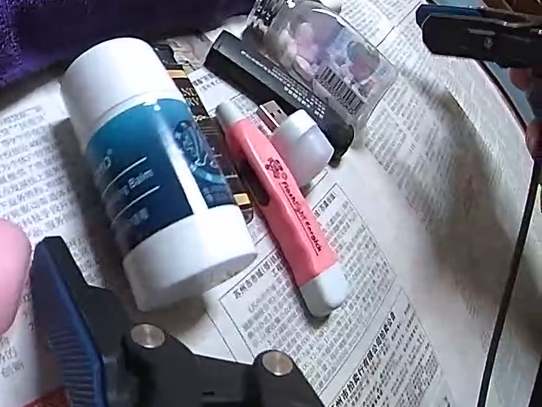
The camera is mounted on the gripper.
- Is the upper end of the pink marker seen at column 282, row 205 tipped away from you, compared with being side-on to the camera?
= Yes.
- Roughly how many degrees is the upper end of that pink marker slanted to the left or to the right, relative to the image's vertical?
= Left by 25°.
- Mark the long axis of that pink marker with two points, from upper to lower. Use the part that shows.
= column 225, row 100 and column 327, row 316
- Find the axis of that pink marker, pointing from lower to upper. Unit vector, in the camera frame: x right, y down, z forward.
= (-0.48, -0.86, 0.18)
